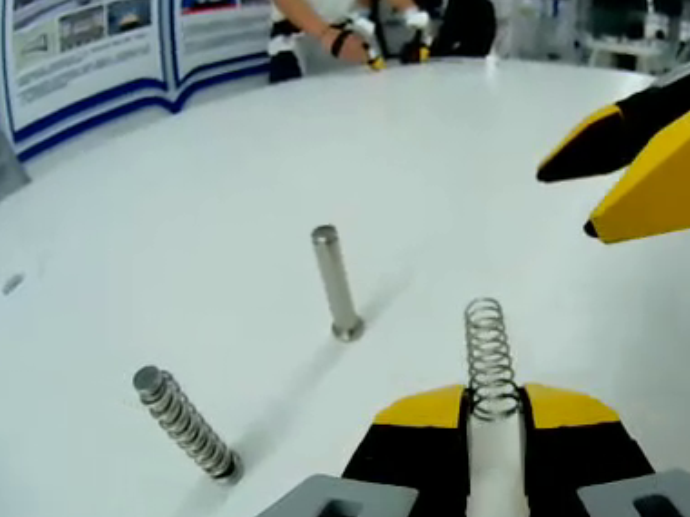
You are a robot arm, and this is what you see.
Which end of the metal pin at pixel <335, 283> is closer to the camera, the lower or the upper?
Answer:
the upper end
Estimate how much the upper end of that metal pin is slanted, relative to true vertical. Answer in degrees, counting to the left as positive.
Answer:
0
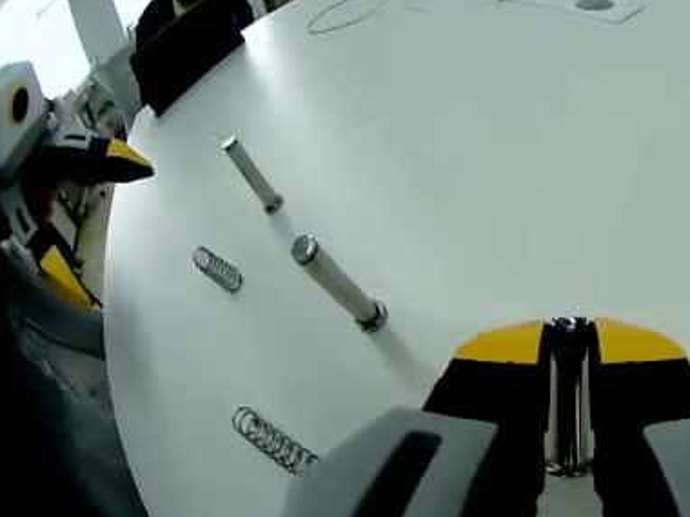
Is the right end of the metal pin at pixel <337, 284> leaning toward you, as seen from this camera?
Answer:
no
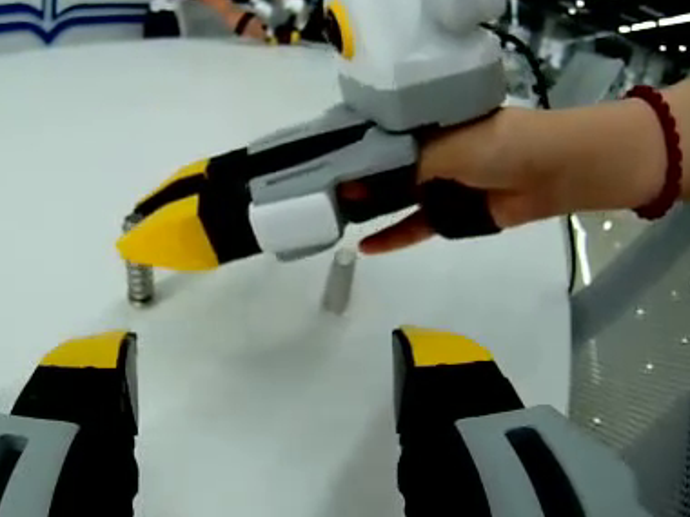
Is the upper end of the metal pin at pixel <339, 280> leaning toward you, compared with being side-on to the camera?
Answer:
no
